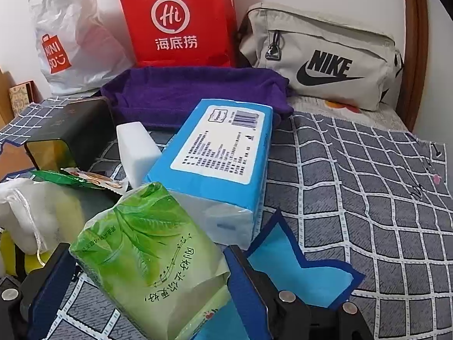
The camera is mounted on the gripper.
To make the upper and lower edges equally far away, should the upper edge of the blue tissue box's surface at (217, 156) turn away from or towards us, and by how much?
turn it 51° towards us
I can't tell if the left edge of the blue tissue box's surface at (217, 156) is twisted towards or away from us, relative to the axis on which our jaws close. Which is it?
away from us
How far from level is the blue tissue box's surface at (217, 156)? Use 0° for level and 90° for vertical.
2°
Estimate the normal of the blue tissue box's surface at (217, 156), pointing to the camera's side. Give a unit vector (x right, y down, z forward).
[0.02, -0.74, -0.67]
